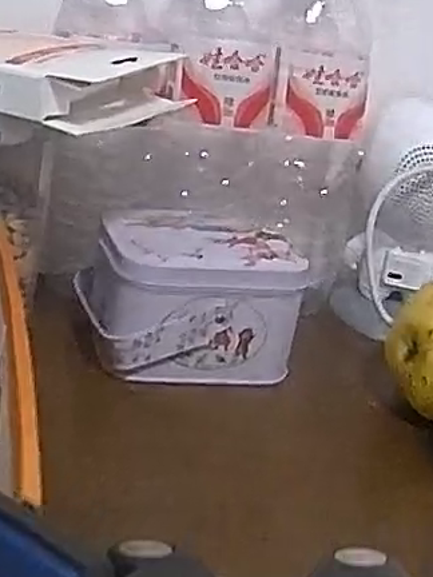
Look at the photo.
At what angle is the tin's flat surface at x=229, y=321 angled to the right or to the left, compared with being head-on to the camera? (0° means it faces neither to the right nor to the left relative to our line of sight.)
To the right by 22°.

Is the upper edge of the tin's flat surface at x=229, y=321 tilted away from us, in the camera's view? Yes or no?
No.

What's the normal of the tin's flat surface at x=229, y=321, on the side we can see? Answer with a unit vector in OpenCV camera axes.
x=0.34, y=0.37, z=-0.87

